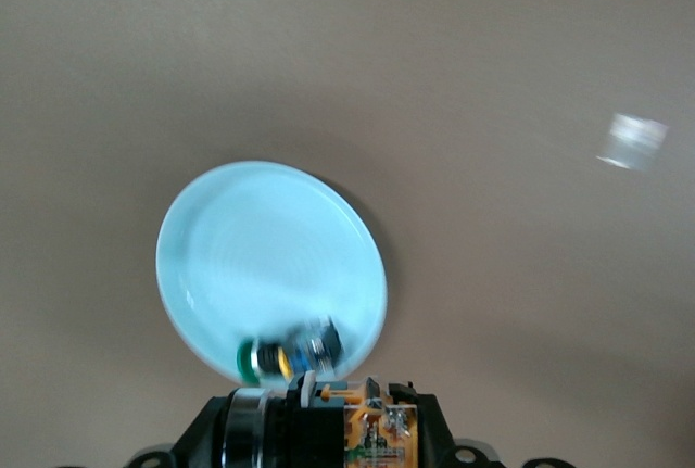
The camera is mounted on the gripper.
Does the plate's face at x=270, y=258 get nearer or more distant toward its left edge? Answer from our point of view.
more distant
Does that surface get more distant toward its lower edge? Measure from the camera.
yes
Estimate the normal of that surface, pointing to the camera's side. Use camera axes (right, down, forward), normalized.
(-0.20, 0.25, -0.95)
